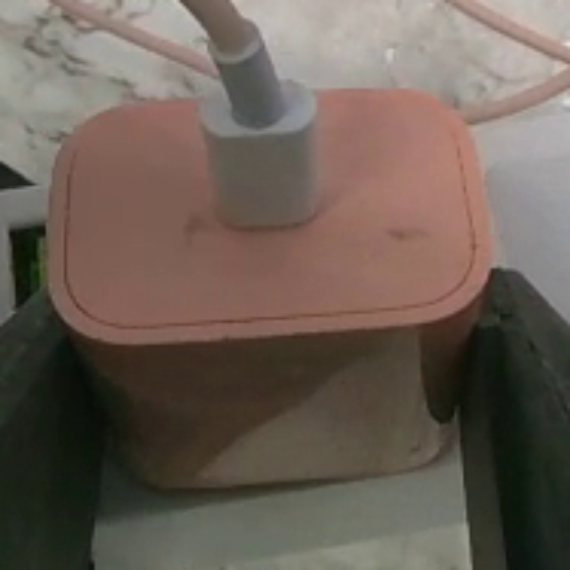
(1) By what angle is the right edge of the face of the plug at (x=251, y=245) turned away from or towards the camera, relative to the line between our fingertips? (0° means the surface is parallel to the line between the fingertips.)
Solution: 1 degree away
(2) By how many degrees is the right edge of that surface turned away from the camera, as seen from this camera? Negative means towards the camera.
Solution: -5
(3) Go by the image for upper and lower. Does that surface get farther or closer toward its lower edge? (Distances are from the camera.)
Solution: closer
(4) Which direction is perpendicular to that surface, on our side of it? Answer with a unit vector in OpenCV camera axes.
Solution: [-0.06, -0.44, -0.90]
